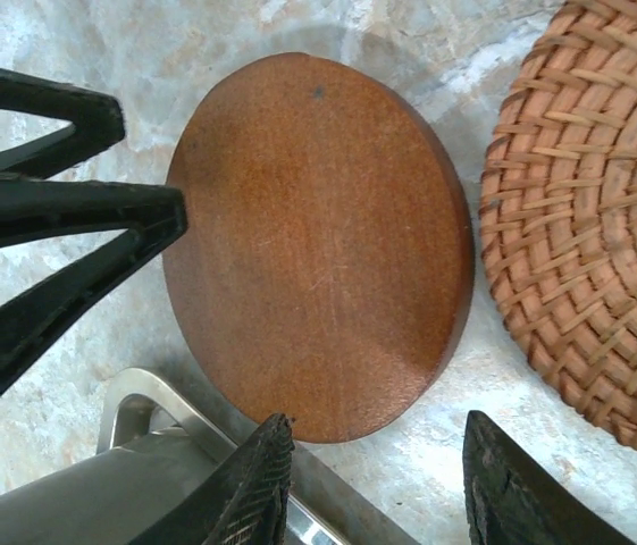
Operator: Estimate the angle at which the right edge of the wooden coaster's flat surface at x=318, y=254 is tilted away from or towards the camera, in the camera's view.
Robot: 37° towards.
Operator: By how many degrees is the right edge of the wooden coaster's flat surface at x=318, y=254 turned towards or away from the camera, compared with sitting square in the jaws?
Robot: 30° towards.
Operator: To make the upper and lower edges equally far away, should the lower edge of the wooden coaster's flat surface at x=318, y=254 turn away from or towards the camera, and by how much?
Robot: Turn it 8° towards the camera.
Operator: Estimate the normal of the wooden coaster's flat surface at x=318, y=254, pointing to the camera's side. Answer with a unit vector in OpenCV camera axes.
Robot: (-0.60, 0.14, -0.79)
